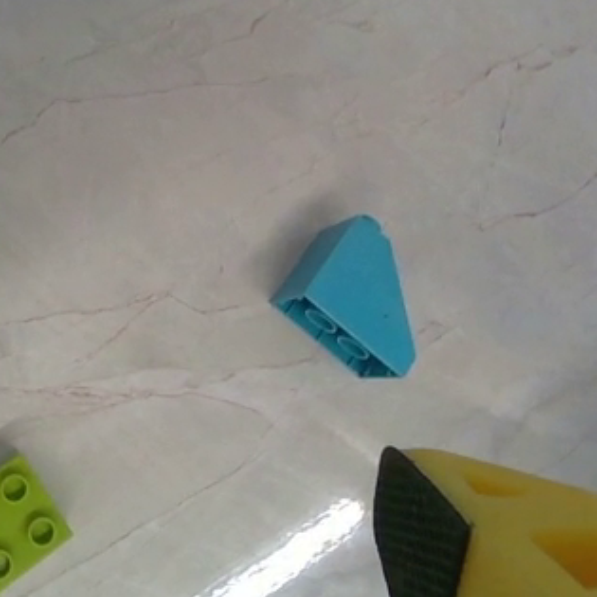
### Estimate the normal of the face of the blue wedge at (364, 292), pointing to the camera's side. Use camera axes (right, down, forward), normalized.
x=0.39, y=-0.16, z=-0.91

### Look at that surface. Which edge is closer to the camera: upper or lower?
The lower edge

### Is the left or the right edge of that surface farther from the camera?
The right edge

